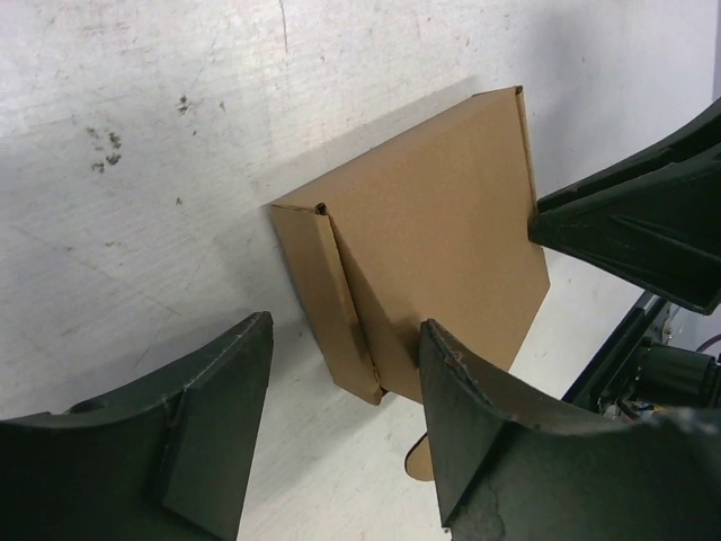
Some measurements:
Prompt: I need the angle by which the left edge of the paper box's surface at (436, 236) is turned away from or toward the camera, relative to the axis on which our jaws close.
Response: 43° toward

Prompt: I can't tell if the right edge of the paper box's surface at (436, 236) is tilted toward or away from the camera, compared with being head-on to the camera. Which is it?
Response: Away

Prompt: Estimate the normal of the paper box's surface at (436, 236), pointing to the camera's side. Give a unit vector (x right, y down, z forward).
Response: (0.67, 0.00, -0.74)

